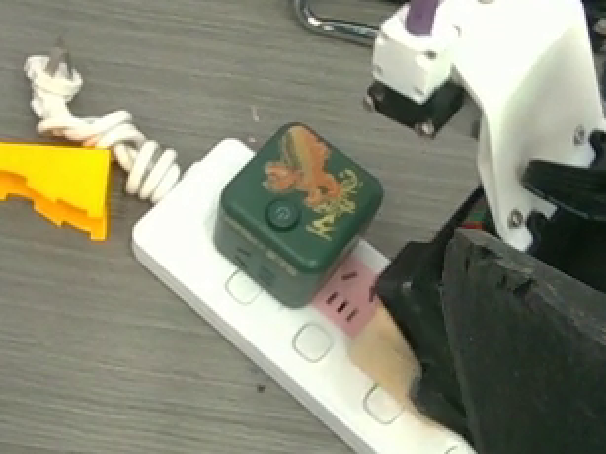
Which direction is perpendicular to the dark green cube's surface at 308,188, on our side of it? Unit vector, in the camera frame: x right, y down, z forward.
[0.11, -0.35, -0.93]
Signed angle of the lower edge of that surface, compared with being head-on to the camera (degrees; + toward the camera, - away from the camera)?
23
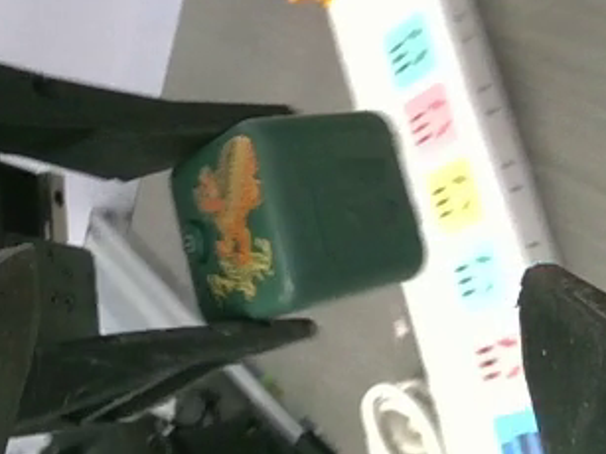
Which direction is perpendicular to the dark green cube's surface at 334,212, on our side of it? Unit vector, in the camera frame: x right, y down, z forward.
[0.60, -0.20, -0.77]
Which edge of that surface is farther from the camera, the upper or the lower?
the upper edge
